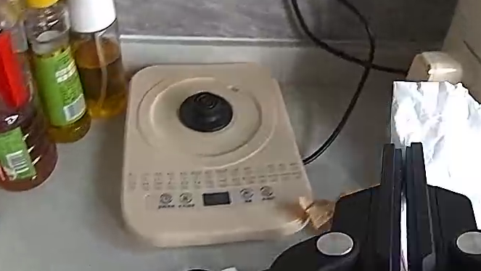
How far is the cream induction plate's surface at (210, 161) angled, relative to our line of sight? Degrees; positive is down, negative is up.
-41
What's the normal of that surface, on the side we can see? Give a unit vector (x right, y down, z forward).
[0.02, -0.70, -0.71]
